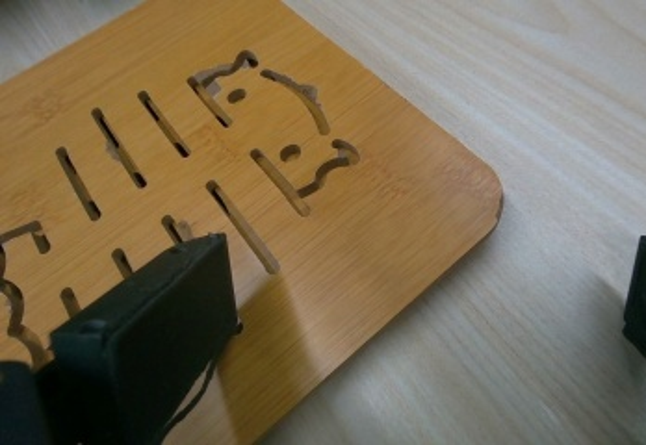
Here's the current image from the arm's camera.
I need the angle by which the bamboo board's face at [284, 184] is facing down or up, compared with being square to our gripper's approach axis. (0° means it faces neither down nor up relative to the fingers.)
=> up by 40 degrees
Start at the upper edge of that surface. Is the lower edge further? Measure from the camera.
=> no
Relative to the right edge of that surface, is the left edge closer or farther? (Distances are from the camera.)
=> farther
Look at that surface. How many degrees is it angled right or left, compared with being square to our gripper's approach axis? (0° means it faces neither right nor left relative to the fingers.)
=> left by 8 degrees
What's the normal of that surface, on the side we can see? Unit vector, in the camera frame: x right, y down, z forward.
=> x=-0.25, y=-0.39, z=-0.89
